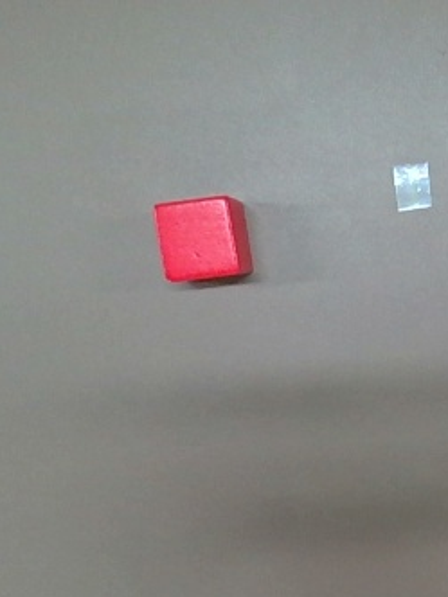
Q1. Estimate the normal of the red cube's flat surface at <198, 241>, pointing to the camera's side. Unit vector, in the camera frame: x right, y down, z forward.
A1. [-0.23, 0.09, -0.97]

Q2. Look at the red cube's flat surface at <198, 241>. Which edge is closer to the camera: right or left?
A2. The right edge

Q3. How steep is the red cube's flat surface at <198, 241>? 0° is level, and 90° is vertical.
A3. 2 degrees

